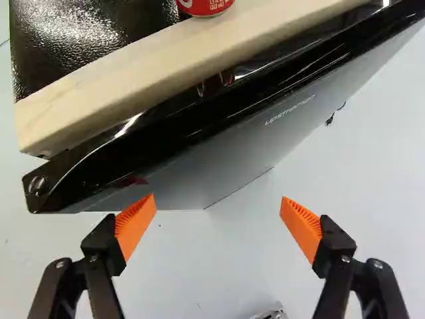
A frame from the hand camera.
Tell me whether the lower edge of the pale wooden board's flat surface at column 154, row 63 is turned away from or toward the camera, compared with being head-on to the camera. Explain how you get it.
Normal (right, down, forward): (-0.07, -0.28, -0.96)
Result: toward
